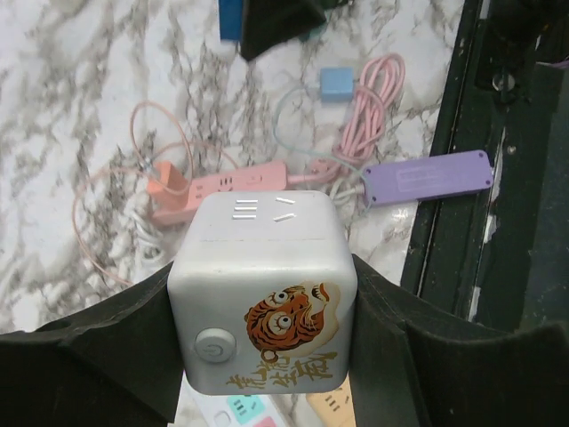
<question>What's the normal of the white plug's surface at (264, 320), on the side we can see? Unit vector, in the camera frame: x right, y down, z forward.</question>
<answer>x=0.04, y=0.41, z=-0.91</answer>
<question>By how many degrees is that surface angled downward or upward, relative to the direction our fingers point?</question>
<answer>upward by 25 degrees</answer>
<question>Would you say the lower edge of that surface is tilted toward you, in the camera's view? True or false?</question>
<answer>false</answer>
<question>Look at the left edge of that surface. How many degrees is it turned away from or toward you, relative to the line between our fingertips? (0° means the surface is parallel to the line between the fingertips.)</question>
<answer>toward me by 3 degrees</answer>
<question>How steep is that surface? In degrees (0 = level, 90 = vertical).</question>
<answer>36 degrees</answer>
